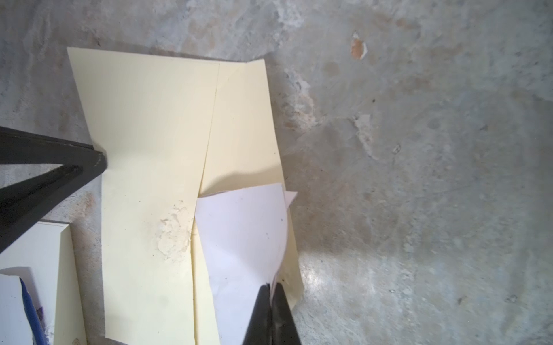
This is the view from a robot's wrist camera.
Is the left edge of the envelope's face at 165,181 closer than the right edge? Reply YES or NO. NO
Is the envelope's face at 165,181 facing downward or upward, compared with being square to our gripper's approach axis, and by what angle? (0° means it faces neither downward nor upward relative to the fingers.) 19 deg upward
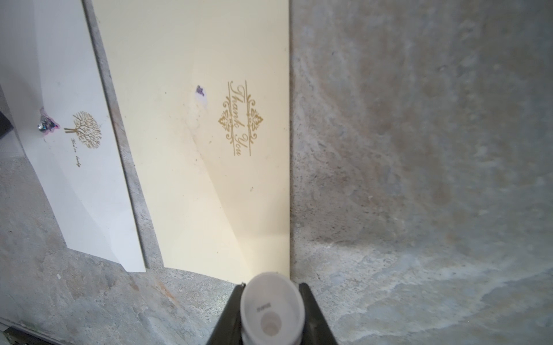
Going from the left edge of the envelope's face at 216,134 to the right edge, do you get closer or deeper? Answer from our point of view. closer
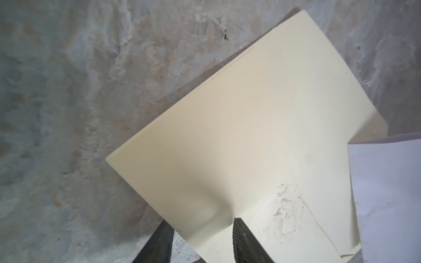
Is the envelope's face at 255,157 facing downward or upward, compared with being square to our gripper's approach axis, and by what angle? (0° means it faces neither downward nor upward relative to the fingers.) 15 deg upward
